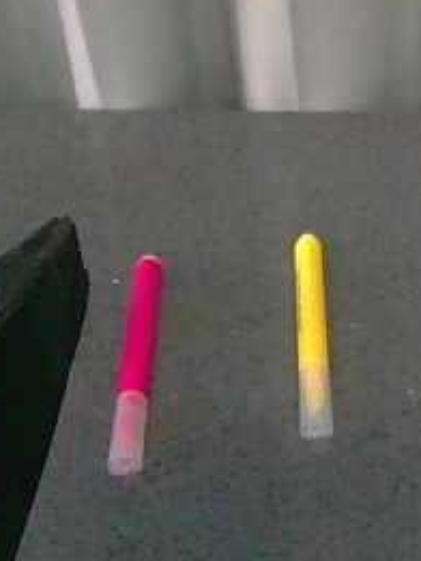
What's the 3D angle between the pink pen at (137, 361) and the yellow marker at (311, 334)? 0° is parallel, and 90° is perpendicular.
3 degrees
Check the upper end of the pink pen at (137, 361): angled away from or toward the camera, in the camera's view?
Away
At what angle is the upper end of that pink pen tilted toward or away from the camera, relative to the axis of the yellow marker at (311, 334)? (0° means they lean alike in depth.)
Away by 2 degrees
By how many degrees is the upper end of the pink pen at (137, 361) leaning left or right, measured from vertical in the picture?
Right by 8 degrees
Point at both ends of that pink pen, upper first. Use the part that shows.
(151, 256) and (122, 474)
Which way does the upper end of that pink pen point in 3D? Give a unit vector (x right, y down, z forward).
x=0.02, y=-0.69, z=0.72
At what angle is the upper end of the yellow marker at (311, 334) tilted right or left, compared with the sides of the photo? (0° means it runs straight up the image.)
Left by 2 degrees
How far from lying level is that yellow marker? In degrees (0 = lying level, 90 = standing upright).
2 degrees
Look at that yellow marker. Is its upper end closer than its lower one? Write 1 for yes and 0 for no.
0
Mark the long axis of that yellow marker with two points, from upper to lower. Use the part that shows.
(307, 235) and (315, 439)
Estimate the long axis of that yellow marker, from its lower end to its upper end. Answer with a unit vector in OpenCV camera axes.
x=0.06, y=-0.71, z=0.70
